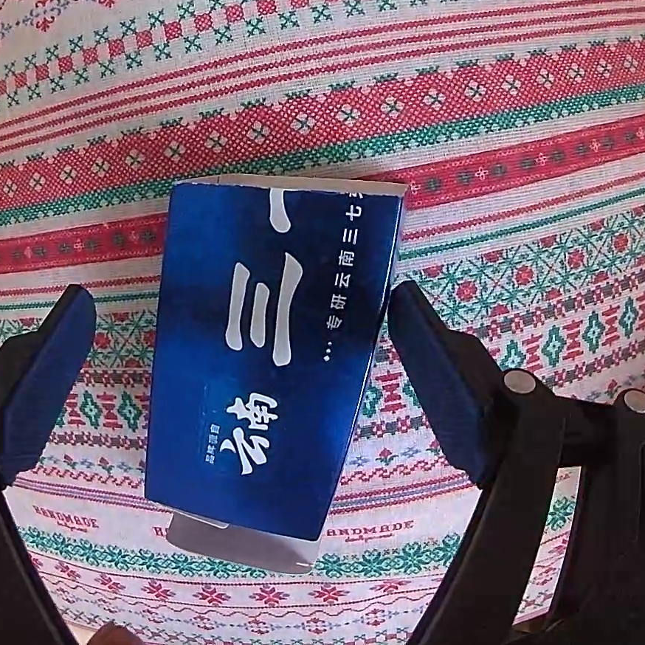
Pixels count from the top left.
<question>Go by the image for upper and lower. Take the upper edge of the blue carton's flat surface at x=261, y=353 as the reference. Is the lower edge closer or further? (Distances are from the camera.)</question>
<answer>further</answer>
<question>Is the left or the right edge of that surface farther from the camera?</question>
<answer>the left edge</answer>
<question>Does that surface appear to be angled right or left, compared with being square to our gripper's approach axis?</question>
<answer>left</answer>
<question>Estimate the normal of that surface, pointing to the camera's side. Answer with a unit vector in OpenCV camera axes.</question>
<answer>x=-0.09, y=0.23, z=-0.97</answer>
